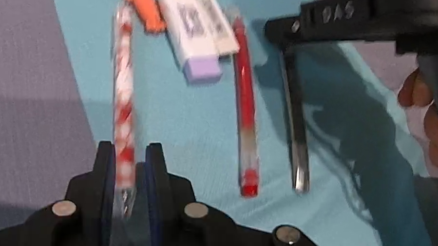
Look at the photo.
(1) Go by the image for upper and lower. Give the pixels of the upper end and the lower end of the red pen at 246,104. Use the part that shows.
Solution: 236,11 and 248,197
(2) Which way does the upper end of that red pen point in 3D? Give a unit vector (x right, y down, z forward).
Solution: x=0.00, y=-0.88, z=0.47
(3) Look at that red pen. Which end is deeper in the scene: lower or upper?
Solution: The upper end
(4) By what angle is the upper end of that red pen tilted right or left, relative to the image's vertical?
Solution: 4° left
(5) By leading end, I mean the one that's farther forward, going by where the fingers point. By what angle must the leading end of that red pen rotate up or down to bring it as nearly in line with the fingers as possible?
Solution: Turn it 39° down
